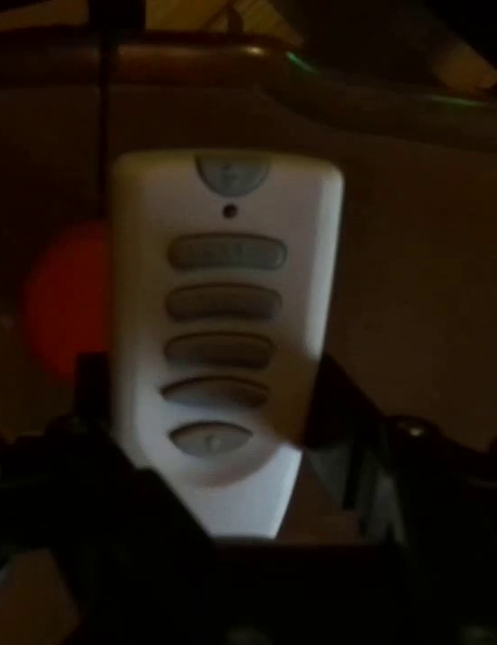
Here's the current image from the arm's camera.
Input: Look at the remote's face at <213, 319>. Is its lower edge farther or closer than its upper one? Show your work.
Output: Normal (right, down, forward): (0.21, 0.38, -0.90)
Result: Farther
